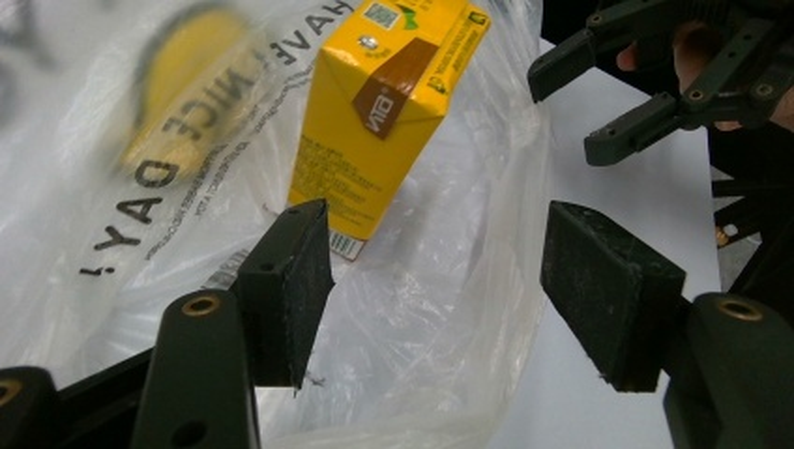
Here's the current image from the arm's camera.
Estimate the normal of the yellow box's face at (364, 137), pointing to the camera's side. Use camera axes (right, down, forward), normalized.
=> x=-0.34, y=0.73, z=-0.60
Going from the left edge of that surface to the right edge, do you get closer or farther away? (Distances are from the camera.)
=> Closer
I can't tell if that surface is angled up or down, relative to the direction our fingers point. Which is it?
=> Down
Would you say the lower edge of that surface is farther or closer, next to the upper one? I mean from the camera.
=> Farther
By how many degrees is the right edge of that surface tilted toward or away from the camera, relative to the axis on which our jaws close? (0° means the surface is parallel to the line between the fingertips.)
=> Toward by 20°
